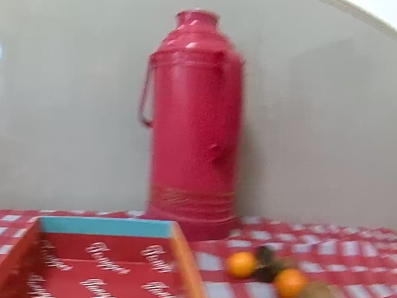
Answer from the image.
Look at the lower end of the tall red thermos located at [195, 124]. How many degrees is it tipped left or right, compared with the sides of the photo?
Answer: left by 1°
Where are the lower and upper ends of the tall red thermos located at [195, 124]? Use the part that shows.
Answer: [187, 242] and [192, 9]
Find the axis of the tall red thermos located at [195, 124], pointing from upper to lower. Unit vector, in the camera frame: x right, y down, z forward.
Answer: (-0.07, 0.99, 0.09)
